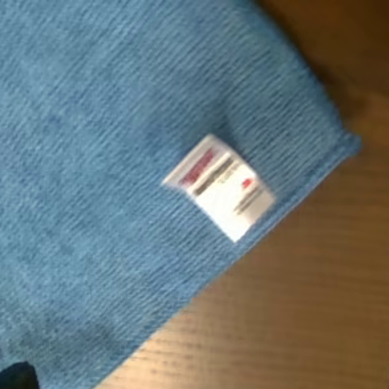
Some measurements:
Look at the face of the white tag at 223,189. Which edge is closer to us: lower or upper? The upper edge
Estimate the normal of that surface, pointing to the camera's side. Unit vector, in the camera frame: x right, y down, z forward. [-0.12, 0.26, -0.96]
